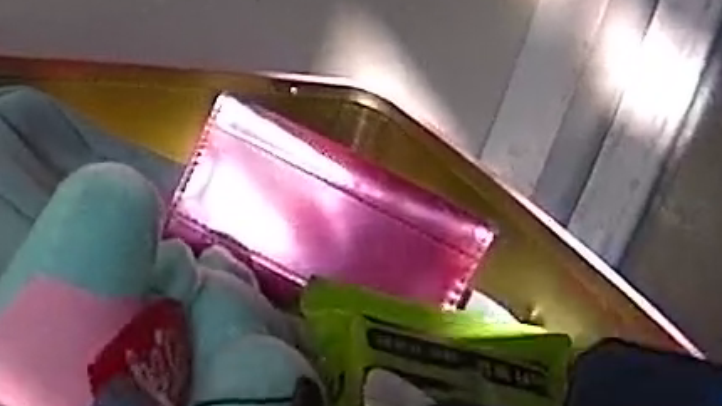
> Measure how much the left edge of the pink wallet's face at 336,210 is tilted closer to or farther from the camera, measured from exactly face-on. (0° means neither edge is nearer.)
Farther by 3°.
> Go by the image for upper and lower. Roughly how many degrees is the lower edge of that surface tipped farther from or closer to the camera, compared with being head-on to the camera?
0°.
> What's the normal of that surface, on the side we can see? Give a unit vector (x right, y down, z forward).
x=-0.04, y=0.00, z=-1.00
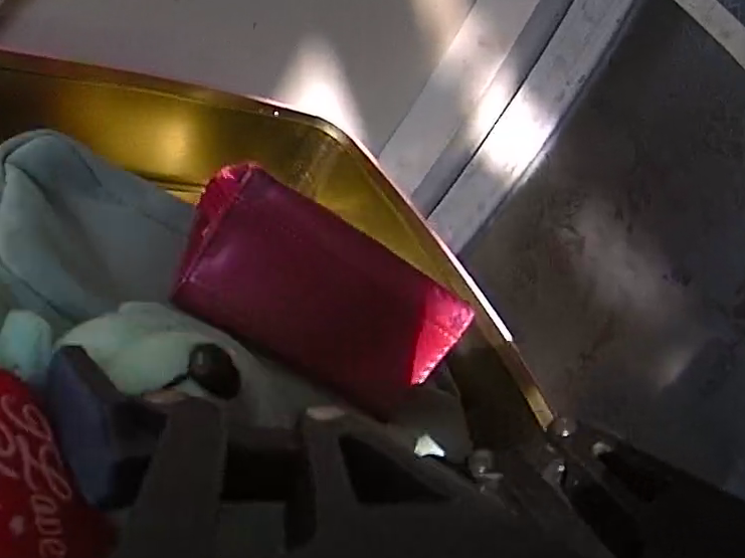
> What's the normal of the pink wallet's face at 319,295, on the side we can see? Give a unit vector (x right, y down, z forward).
x=0.35, y=0.12, z=-0.93
